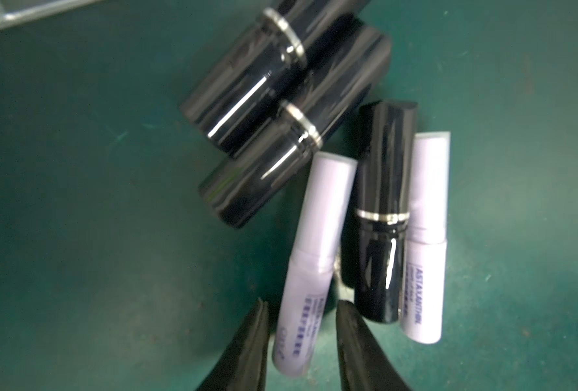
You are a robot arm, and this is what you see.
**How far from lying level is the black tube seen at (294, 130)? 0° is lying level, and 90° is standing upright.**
0°

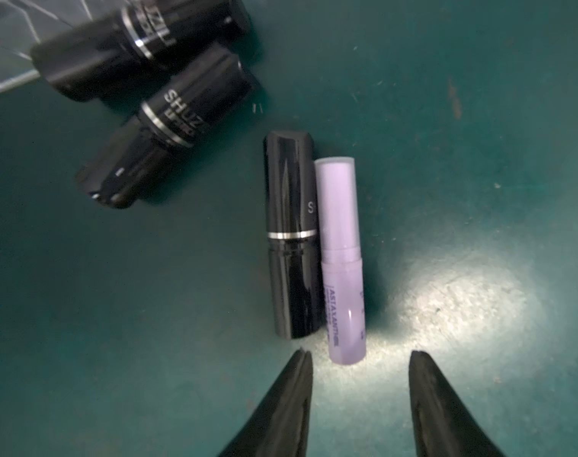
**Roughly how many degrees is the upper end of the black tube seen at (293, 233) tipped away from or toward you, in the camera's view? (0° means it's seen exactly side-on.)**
toward by 11°

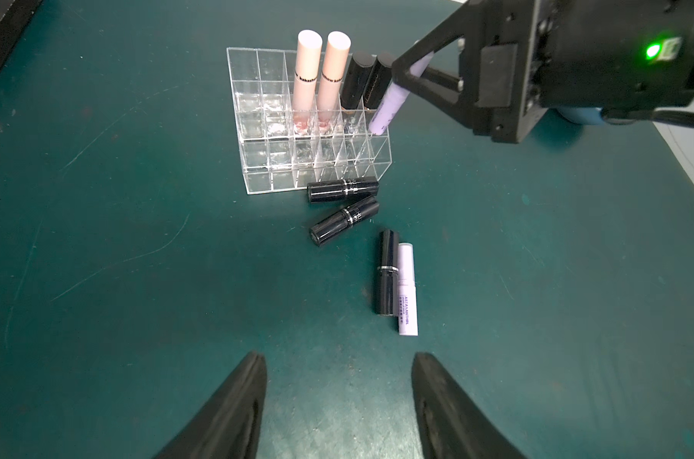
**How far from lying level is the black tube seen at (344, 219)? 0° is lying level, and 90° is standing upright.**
4°

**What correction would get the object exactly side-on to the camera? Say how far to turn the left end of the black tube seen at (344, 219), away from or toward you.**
turn it away from me by 19°

